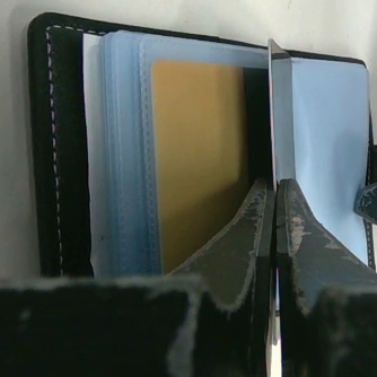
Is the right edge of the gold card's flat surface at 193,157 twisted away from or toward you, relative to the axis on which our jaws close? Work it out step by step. Normal (right, down, forward): (0.68, 0.05, -0.73)
Line between the fingertips: (0.98, 0.00, -0.19)
Result: away
